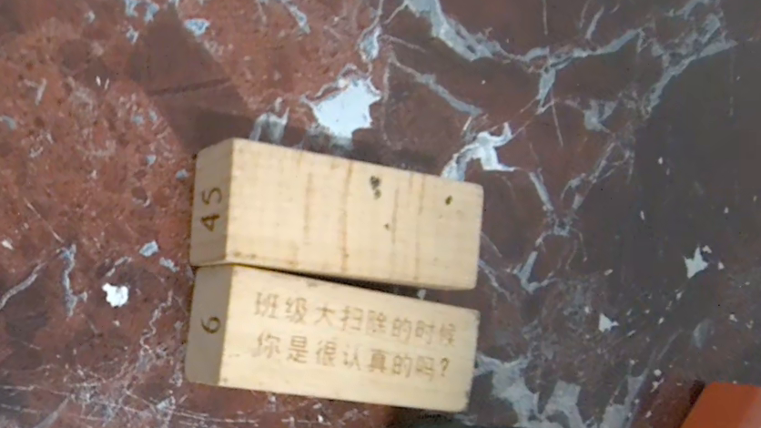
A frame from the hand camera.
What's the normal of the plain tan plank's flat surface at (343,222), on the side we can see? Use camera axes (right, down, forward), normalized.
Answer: x=0.75, y=-0.07, z=-0.66
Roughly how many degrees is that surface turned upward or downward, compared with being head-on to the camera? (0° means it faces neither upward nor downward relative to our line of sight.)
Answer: Up by 5°
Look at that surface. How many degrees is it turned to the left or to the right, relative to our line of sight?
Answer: Right by 46°
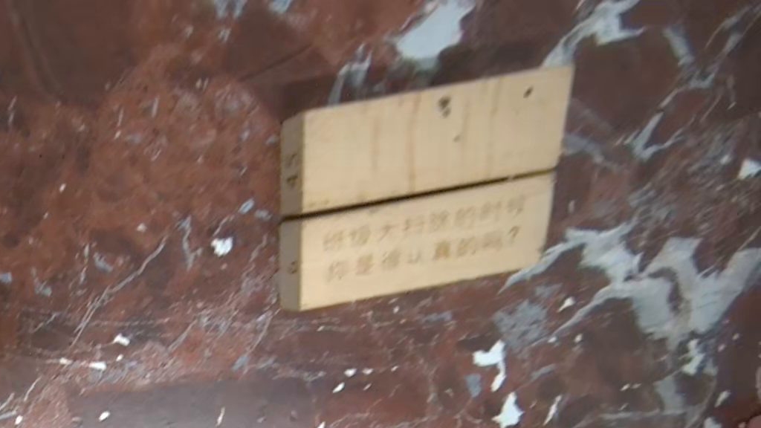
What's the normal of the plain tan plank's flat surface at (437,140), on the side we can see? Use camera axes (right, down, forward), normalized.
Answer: x=0.56, y=0.00, z=-0.83
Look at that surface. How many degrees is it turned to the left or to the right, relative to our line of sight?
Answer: Right by 37°
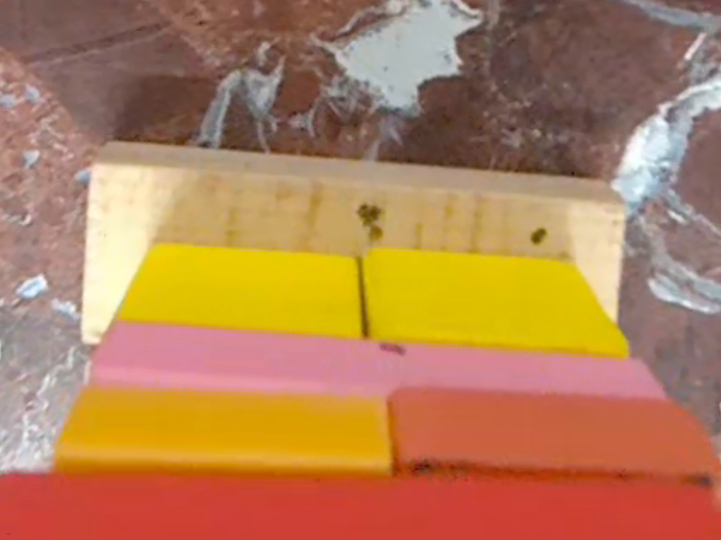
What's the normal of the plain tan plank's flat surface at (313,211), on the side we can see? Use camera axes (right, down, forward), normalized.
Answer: x=0.02, y=0.26, z=-0.97
